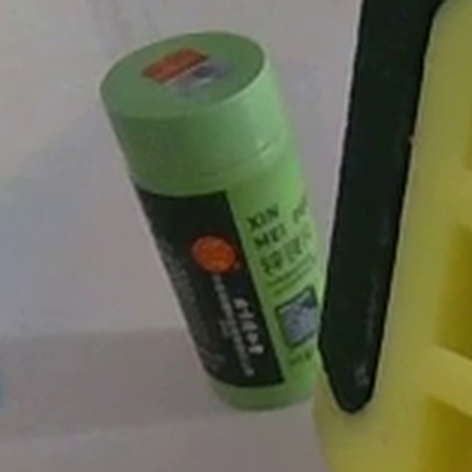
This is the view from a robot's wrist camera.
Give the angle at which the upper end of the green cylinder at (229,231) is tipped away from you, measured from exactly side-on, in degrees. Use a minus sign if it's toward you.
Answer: -29
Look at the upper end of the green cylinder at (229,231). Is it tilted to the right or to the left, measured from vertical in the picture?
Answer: Left
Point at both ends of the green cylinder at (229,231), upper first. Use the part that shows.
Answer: (175,37) and (279,405)
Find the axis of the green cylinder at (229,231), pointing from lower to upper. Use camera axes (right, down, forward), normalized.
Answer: x=-0.22, y=-0.85, z=-0.48
